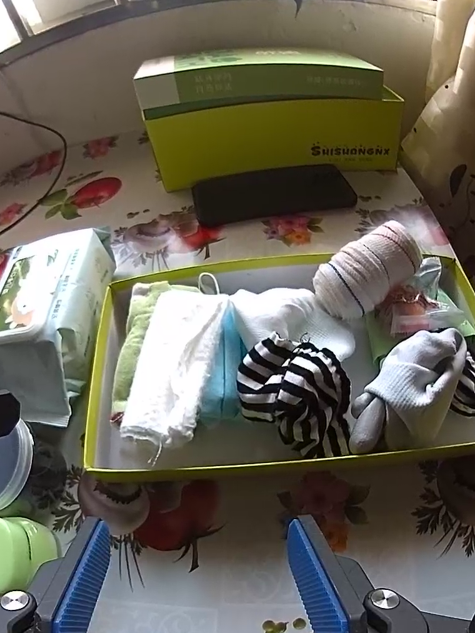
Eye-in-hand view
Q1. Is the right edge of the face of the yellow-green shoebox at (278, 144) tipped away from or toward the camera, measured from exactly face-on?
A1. Away.

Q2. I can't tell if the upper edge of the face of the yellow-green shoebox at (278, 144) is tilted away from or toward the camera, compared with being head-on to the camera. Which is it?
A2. Toward.

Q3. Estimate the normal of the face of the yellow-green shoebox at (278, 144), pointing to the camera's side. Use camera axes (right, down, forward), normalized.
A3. x=0.12, y=0.79, z=-0.60

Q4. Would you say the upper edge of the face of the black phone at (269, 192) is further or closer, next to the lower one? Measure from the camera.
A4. Further.

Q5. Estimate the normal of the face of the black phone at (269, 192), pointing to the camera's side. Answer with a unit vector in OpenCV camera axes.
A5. x=-0.11, y=-0.58, z=-0.80

